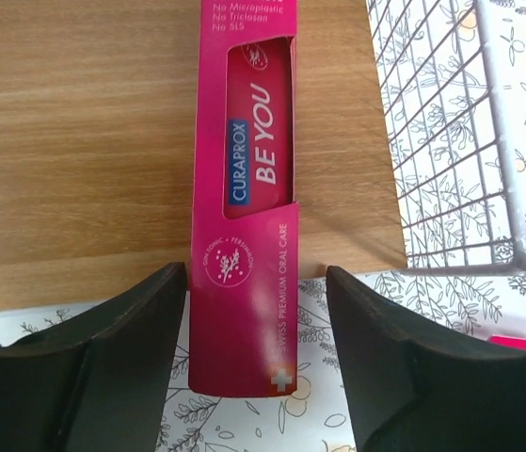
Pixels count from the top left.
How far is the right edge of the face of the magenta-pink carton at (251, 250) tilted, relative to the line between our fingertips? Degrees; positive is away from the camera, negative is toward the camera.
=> 4
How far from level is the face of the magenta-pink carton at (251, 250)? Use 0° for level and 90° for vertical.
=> 2°
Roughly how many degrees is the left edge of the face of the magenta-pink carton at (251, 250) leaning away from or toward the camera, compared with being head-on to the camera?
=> toward by 3°
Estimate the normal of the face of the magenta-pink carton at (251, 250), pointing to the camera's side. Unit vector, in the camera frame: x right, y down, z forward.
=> x=0.08, y=-0.11, z=-0.99
